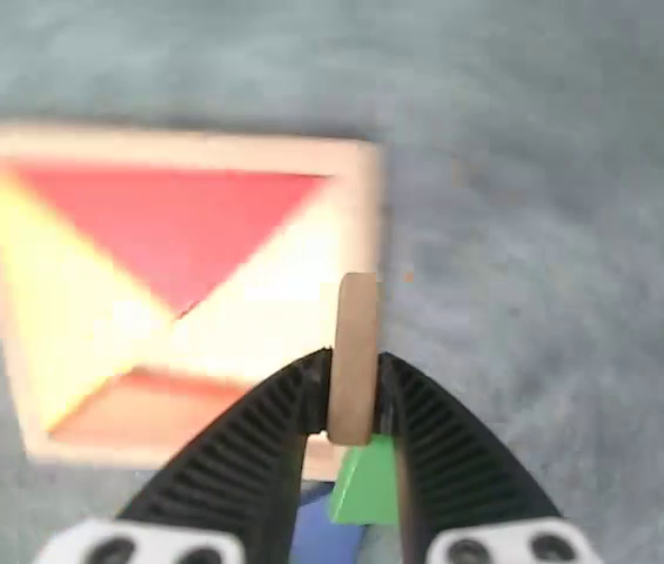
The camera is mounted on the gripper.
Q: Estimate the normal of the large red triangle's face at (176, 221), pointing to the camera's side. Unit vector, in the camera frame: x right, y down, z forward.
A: x=-0.09, y=0.42, z=-0.90
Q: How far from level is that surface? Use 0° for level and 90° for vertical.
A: 2 degrees.
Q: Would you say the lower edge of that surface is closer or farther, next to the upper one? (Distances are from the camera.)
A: Farther.
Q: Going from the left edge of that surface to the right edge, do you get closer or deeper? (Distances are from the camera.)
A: Closer.
